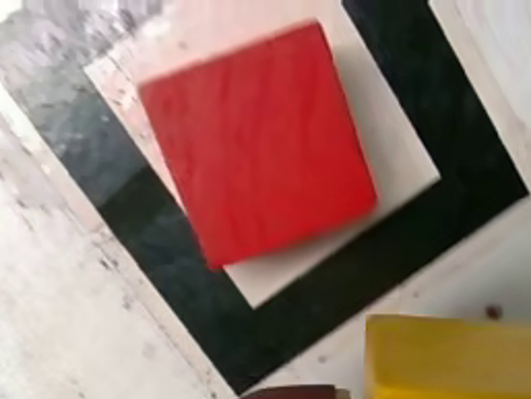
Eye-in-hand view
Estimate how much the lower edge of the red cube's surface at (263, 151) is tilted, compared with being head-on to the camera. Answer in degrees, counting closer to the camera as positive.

4

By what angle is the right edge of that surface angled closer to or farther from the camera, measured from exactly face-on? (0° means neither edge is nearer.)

2 degrees farther from the camera

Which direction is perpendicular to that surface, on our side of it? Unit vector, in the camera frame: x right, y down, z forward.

[0.04, -0.02, -1.00]

